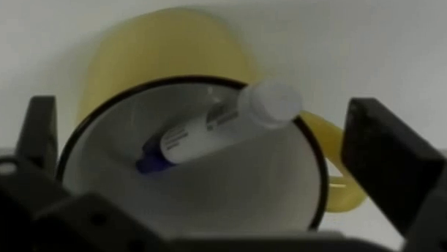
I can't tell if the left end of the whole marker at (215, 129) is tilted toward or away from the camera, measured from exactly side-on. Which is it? Away
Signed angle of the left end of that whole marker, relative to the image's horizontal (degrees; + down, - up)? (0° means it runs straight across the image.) 24
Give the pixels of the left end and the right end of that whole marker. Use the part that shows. (135, 164) and (298, 93)
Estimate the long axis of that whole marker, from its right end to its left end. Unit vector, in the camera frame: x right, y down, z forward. x=-0.40, y=0.18, z=0.90
